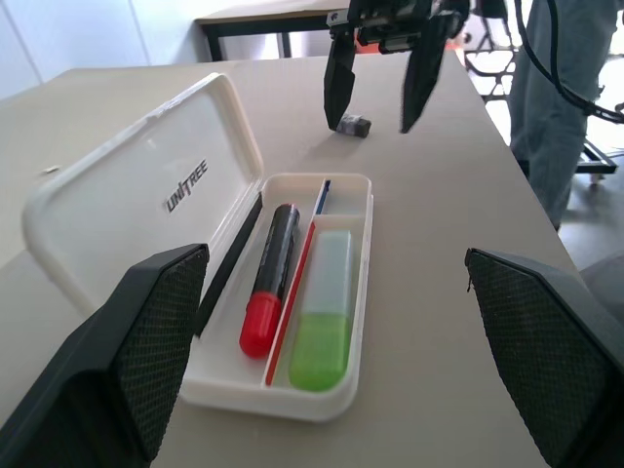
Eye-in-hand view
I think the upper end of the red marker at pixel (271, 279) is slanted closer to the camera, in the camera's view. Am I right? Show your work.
Ends: upper (289, 204); lower (252, 357)
Axis, lower to upper (right, down, forward): (0.09, -0.62, 0.78)
Result: No.

